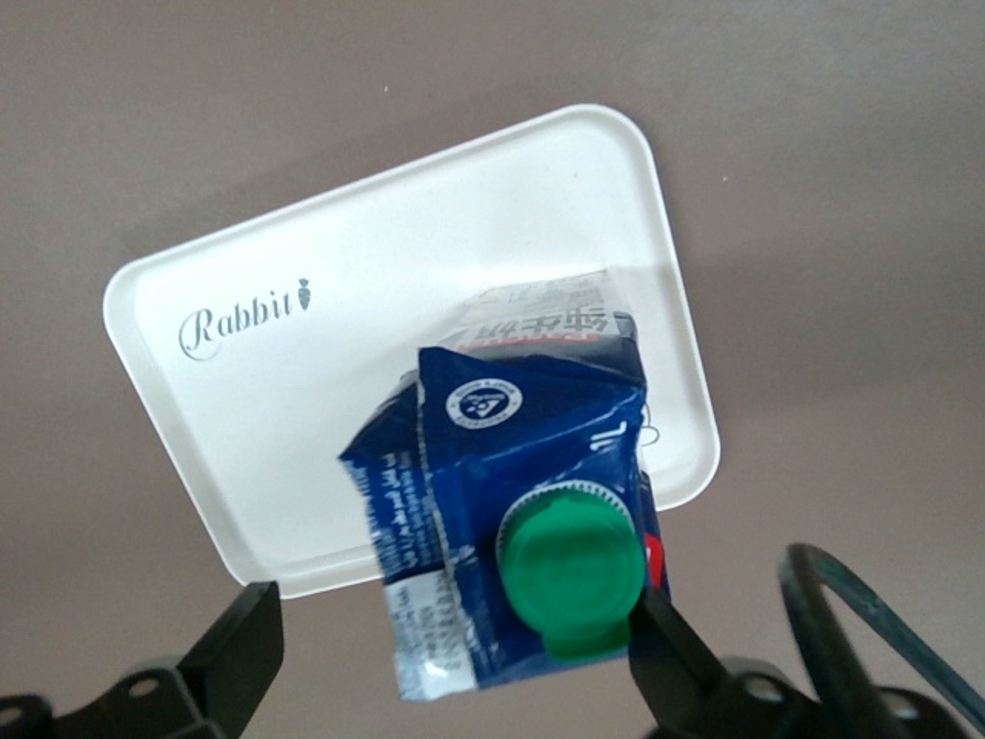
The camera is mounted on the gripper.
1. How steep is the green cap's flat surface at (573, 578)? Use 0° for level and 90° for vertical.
10°.
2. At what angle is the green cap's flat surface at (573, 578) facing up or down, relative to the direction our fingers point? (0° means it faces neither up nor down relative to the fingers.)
0°.
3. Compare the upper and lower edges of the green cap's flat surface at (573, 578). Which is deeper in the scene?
Lower.
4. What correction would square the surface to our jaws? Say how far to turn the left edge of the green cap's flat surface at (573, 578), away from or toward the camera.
Turn it 3° toward the camera.
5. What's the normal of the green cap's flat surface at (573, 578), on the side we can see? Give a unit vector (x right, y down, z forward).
[-0.05, 0.11, -0.99]
